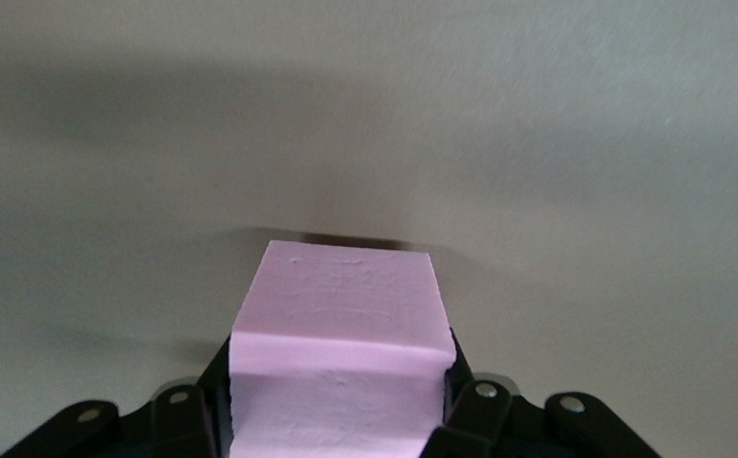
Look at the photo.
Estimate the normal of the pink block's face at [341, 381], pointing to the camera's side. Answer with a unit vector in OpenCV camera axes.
x=0.04, y=0.30, z=-0.95

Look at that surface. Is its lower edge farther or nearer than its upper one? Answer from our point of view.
farther

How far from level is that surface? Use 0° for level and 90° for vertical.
3°

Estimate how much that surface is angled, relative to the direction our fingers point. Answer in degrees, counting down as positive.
5

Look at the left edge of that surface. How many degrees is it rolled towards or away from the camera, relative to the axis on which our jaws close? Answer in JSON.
{"direction": "towards", "degrees": 2}

